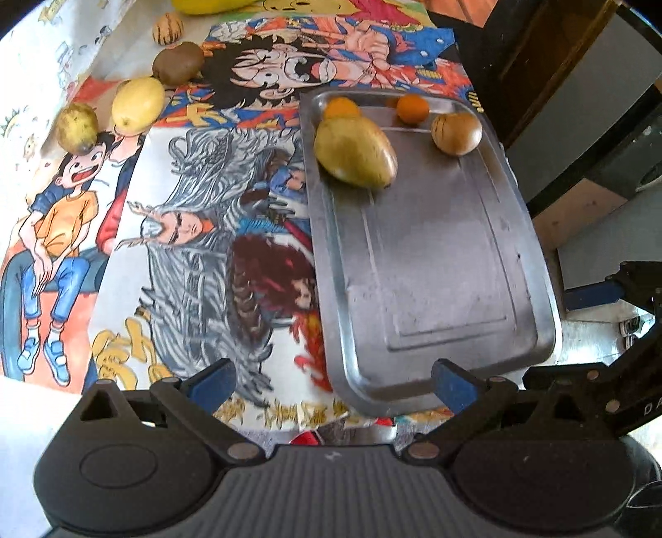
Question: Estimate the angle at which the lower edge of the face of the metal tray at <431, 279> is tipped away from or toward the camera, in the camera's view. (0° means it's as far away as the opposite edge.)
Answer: 21° toward

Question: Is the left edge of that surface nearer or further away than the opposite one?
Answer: nearer

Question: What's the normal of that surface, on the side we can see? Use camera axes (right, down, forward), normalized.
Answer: x=0.11, y=-0.36, z=-0.93

